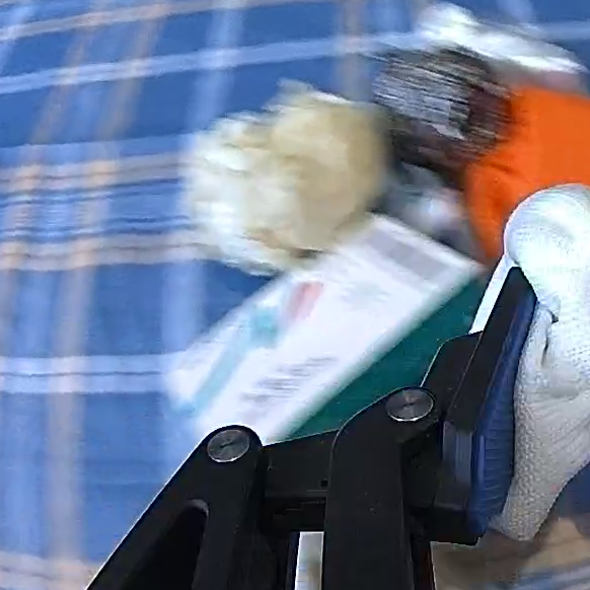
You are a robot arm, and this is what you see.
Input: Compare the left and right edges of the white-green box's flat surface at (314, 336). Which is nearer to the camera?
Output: Right
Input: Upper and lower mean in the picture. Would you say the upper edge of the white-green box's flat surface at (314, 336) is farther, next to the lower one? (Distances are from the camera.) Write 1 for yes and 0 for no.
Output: 1
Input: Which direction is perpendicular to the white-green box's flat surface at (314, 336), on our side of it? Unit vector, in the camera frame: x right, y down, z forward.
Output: x=-0.39, y=-0.69, z=-0.61
